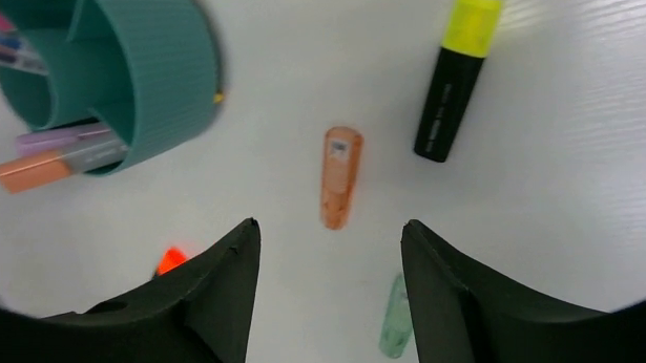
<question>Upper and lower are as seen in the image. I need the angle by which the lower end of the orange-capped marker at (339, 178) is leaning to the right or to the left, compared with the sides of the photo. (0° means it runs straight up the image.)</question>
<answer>7 deg to the left.</answer>
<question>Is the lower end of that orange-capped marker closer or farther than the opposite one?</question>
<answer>Farther.</answer>
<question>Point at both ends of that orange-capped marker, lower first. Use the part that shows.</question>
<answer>(333, 229) and (345, 127)</answer>
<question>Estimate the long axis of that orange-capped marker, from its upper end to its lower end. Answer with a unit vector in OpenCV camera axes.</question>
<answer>[-0.09, 0.86, 0.50]</answer>
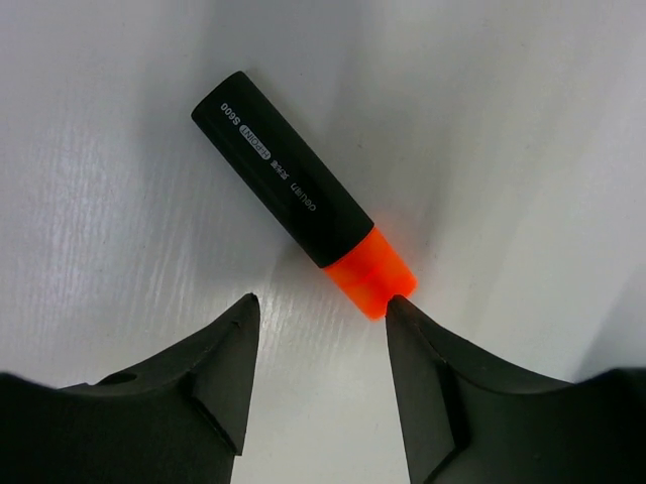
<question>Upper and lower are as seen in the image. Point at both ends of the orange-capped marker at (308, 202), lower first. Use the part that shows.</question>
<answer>(396, 306) and (213, 91)</answer>
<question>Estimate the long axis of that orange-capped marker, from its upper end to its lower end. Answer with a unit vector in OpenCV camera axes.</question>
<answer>[0.64, 0.74, 0.21]</answer>
